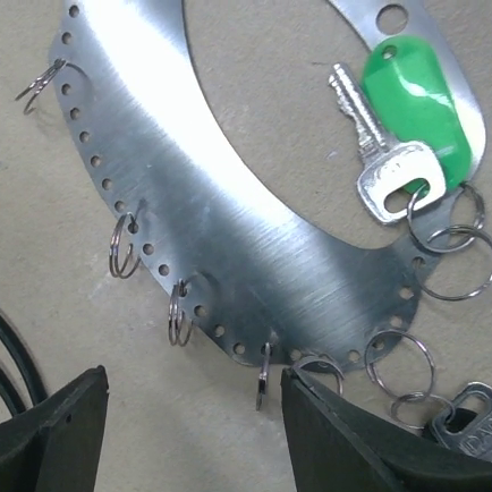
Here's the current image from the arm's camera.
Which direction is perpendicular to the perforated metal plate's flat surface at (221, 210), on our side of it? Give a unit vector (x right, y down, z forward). (-0.20, 0.05, -0.98)
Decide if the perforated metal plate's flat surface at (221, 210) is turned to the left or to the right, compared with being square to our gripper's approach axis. left
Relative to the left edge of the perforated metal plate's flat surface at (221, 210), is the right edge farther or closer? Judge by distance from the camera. closer
